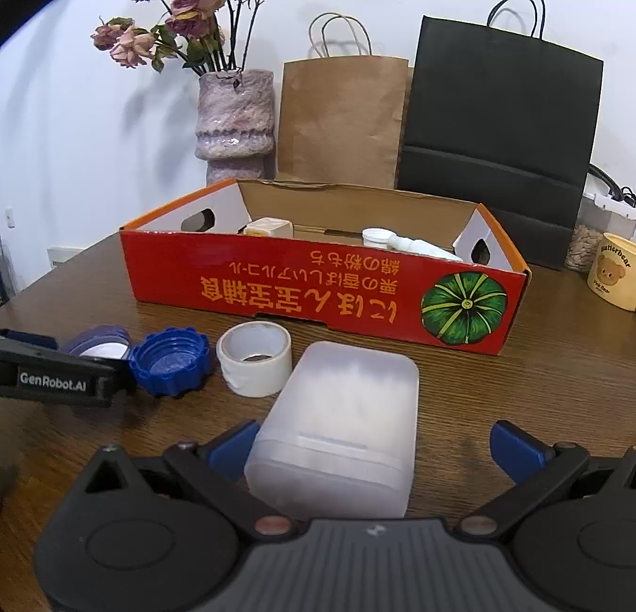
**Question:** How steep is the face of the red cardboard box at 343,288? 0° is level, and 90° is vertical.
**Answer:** 87 degrees

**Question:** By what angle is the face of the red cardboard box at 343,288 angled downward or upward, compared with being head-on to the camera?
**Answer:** down by 29 degrees

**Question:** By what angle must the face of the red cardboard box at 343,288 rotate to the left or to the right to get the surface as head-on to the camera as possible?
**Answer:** turn it right by 13 degrees

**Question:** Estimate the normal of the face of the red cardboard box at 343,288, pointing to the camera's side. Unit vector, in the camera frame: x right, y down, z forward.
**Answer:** [-0.26, 0.53, -0.81]

